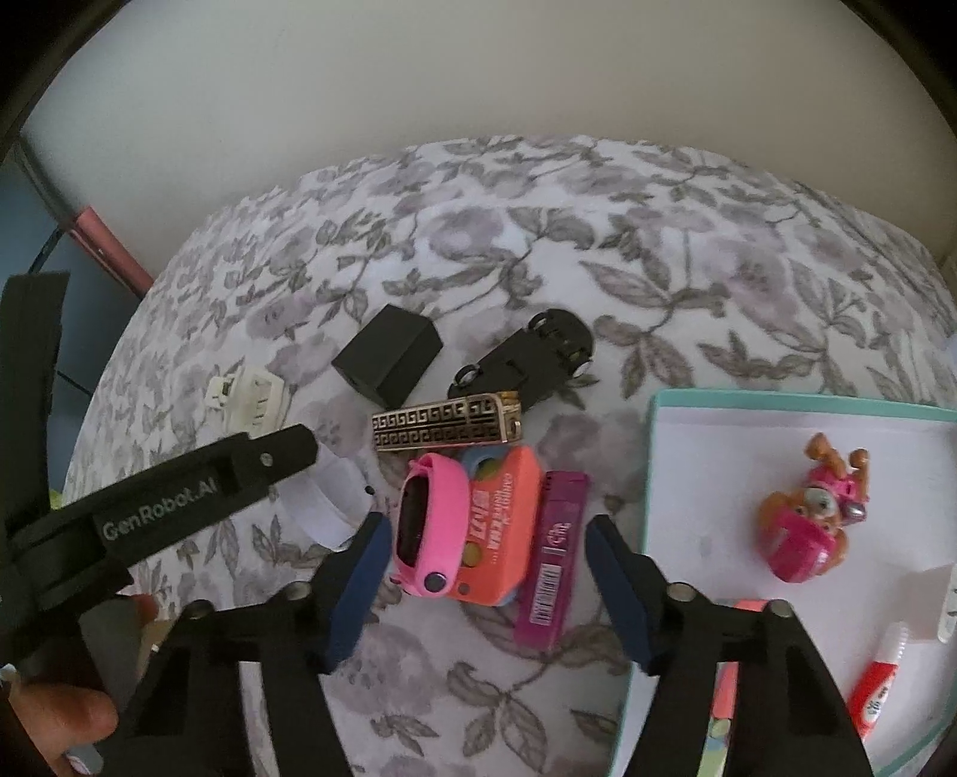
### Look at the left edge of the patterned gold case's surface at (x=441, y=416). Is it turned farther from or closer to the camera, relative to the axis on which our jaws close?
Farther.

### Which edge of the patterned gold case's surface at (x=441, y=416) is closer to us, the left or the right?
Right.

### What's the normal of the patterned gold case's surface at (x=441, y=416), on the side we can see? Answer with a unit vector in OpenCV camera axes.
(-0.58, 0.05, -0.81)

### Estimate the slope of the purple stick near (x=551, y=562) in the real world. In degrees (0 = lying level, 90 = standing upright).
1 degree.

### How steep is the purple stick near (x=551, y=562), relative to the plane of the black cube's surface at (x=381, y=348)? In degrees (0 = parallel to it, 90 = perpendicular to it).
5 degrees.

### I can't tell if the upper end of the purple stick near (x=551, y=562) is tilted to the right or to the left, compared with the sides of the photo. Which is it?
Right.

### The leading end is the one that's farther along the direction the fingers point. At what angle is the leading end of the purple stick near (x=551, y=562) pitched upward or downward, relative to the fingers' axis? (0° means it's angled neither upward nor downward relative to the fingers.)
55 degrees up.

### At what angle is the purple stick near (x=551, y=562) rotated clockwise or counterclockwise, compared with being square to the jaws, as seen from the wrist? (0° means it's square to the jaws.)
14 degrees CW.

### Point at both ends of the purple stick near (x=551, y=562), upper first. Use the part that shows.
(x=565, y=470) and (x=532, y=653)

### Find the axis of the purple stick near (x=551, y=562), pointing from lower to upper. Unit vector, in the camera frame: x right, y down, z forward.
(0.20, -0.89, 0.42)

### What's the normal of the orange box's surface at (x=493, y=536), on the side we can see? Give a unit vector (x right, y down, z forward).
(-0.30, -0.47, -0.83)

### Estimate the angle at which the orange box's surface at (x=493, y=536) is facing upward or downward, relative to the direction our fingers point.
39 degrees up.

